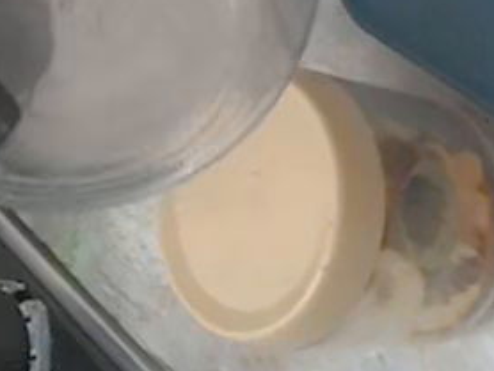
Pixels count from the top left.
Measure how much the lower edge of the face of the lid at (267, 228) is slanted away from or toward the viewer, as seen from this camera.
1° toward.

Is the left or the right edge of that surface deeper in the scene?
Left.

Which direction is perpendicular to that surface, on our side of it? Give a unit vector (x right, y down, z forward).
[-0.68, -0.03, -0.73]

